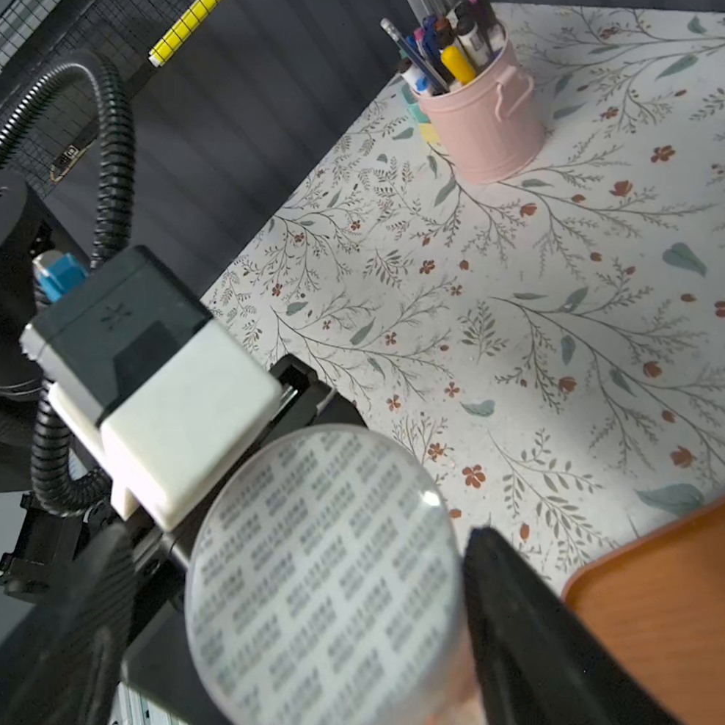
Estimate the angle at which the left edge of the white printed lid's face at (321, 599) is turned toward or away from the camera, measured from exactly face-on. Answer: 4 degrees away
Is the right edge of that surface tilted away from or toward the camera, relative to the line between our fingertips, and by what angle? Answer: 6 degrees toward
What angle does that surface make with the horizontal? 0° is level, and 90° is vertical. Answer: 31 degrees
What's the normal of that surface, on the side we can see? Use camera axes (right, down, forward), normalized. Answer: [0.00, -0.45, -0.89]
